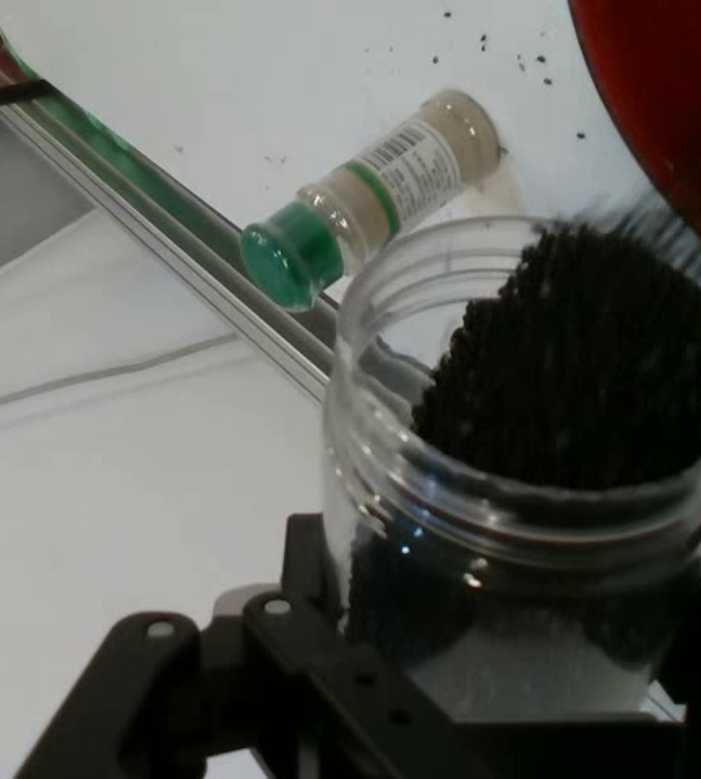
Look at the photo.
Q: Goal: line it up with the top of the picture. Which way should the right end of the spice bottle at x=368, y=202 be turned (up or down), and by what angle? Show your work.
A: Ends: right x=487, y=116; left x=257, y=284
Result: turn it down by 36 degrees
